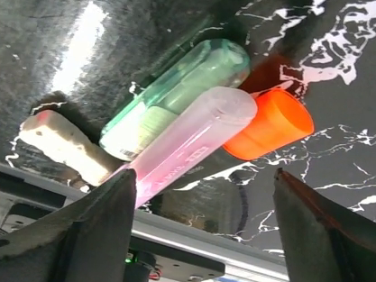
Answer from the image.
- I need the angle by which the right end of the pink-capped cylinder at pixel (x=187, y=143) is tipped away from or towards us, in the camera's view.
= towards us by 45°
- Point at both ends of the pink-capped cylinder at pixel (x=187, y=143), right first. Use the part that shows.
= (x=247, y=92) and (x=125, y=196)
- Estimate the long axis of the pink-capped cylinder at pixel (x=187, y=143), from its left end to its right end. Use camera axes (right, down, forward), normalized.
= (0.57, -0.49, -0.67)
